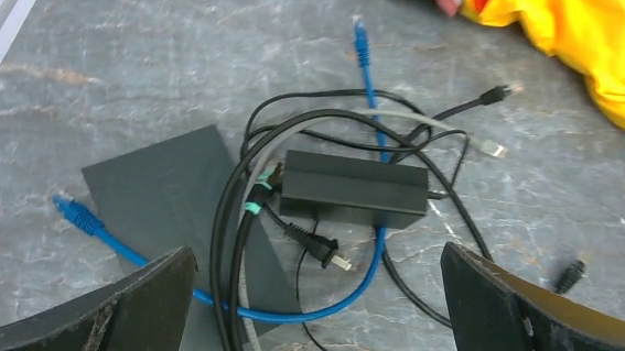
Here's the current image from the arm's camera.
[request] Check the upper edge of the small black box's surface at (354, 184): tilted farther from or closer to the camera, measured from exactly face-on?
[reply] Farther
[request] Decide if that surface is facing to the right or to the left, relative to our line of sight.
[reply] Right
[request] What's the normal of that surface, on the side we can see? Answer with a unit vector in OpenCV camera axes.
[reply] (0.13, -0.33, -0.94)
